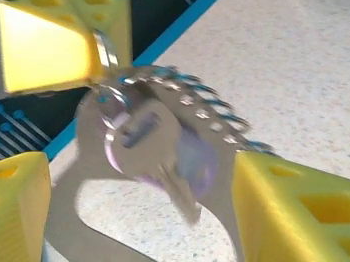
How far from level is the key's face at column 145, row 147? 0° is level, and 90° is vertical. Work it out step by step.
Normal (right, down, forward): (0.12, 0.34, -0.93)
Up: (-0.57, -0.55, -0.61)
Result: 72°
